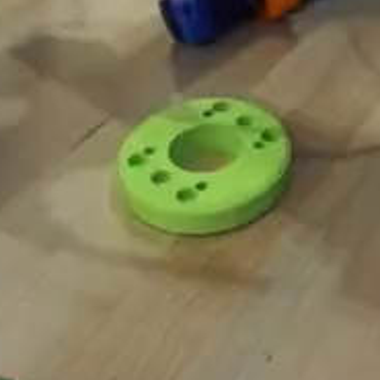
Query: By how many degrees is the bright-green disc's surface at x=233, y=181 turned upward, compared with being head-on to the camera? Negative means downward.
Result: 45
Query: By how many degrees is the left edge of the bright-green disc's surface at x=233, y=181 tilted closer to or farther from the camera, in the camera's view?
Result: 7° farther
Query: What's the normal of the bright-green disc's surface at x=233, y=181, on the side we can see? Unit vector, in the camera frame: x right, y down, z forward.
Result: (-0.13, -0.70, -0.70)
